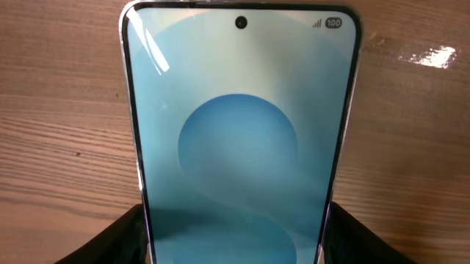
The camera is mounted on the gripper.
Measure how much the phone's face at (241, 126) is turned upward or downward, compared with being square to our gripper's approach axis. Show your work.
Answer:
Normal (right, down, forward): (0.02, 0.32, -0.95)
Fingers: (0.01, -0.44, 0.90)
Result: 8° upward
